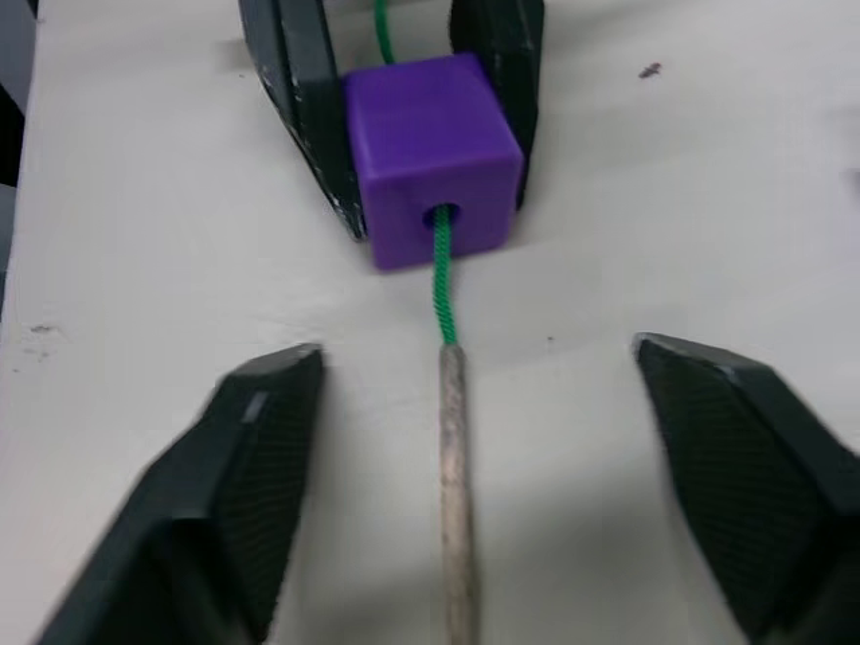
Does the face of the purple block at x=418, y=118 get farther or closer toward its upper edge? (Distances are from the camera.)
Farther.
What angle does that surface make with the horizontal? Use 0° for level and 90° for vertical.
2°.
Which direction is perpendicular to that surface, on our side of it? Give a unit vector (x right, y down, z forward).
(-0.03, -0.46, -0.89)
